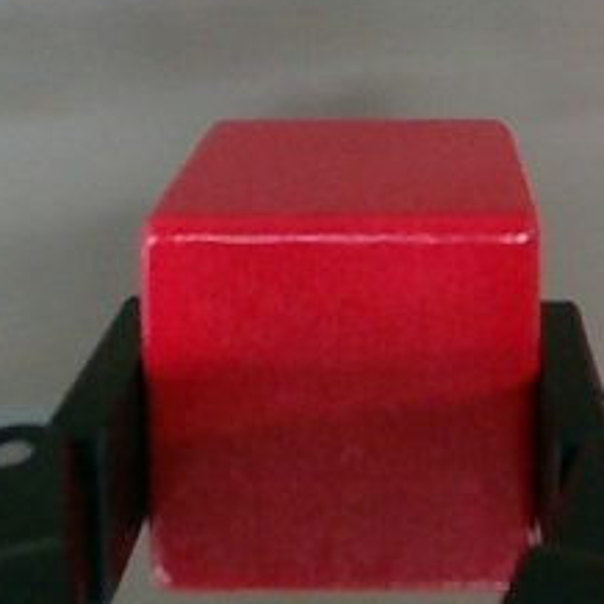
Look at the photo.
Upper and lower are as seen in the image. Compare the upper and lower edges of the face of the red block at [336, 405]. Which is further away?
lower
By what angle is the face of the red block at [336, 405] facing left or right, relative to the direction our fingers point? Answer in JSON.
{"direction": "none", "degrees": 0}
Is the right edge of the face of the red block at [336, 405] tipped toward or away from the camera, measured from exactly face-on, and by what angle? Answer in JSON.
{"direction": "toward", "degrees": 4}
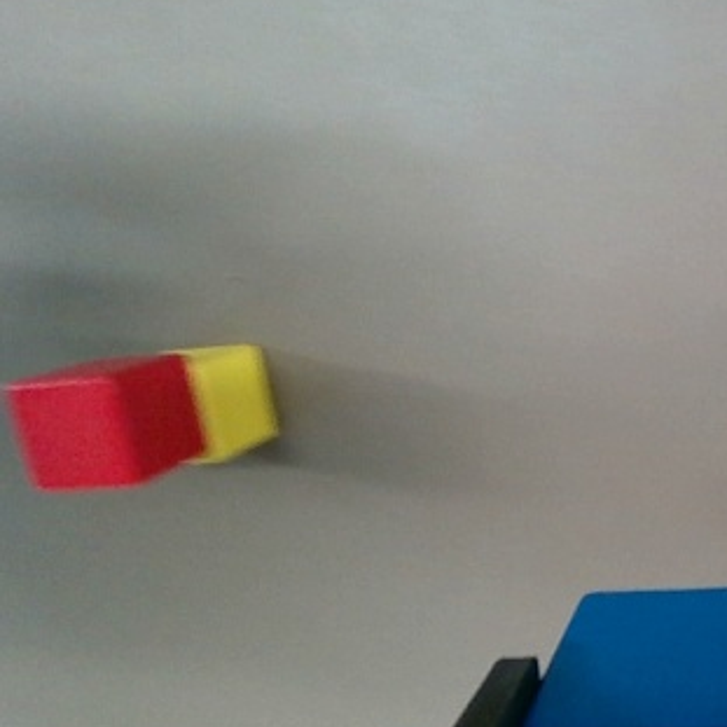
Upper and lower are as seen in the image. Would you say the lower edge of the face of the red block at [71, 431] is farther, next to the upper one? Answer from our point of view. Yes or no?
yes
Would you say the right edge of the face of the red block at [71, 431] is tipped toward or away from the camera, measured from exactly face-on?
toward
